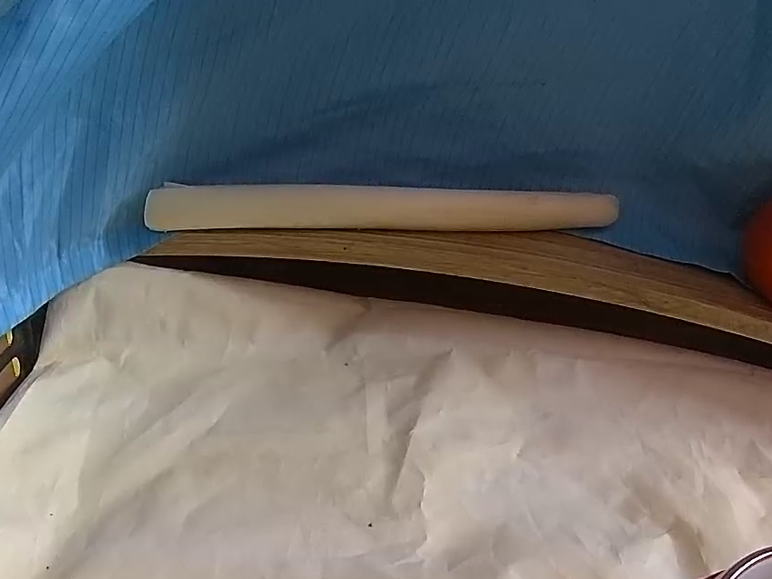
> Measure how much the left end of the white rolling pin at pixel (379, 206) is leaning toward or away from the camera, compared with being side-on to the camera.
7° toward
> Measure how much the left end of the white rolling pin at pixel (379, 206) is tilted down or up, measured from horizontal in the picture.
1° up
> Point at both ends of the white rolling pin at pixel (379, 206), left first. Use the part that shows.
(143, 221) and (617, 226)
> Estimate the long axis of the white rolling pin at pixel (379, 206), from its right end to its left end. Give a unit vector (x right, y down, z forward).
(-0.99, -0.03, -0.12)
